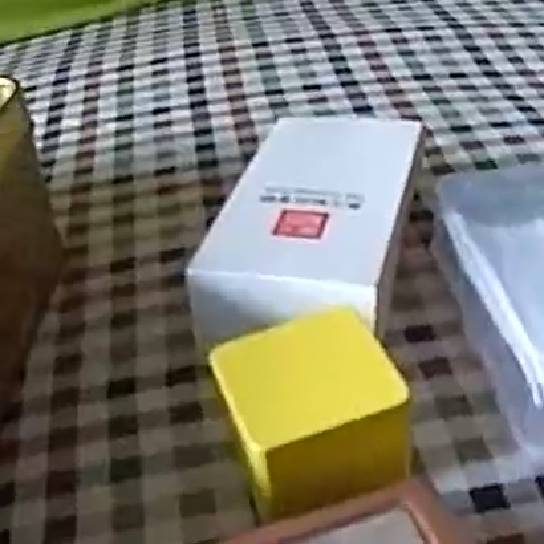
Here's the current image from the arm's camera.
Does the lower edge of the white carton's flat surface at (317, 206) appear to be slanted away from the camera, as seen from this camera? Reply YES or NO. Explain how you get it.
Normal (right, down, forward): (-0.07, -0.81, -0.59)
Result: NO
